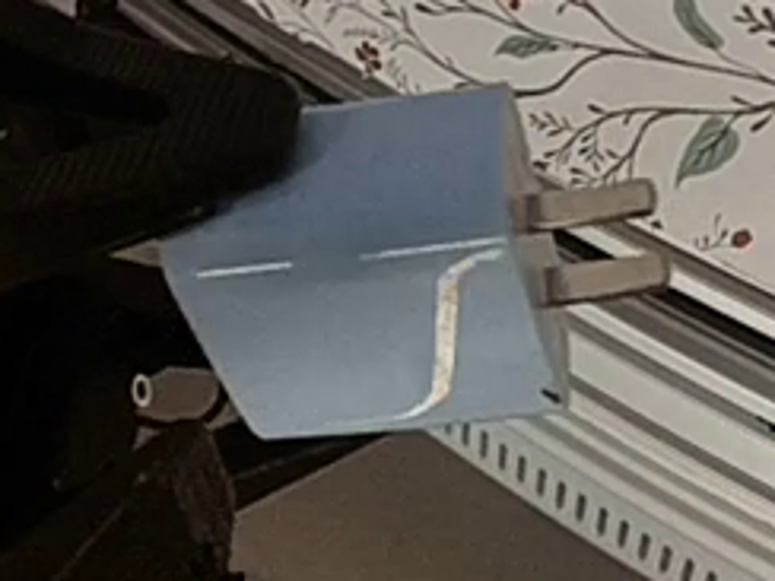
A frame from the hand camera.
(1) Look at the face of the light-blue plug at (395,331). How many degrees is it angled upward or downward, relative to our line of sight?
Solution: Downward by 48 deg.
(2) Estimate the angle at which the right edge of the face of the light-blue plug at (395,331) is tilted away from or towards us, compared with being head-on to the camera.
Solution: Towards us by 8 deg.
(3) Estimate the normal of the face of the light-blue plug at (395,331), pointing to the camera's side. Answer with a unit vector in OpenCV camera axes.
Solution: x=-0.10, y=0.72, z=-0.69
